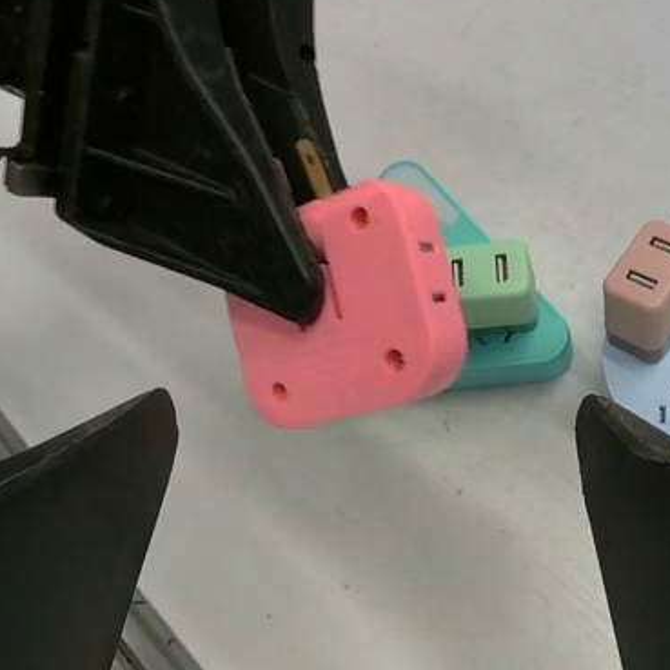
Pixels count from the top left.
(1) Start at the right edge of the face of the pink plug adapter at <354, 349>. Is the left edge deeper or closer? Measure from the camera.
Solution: deeper
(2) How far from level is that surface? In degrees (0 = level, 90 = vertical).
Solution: 38 degrees
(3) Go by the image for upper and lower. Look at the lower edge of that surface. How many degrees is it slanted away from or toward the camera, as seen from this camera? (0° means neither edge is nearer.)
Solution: 8 degrees away from the camera
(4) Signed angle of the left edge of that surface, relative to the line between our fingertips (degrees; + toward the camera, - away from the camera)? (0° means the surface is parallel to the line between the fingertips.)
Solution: -33
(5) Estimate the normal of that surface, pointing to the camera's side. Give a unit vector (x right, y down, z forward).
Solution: [-0.62, 0.09, -0.78]
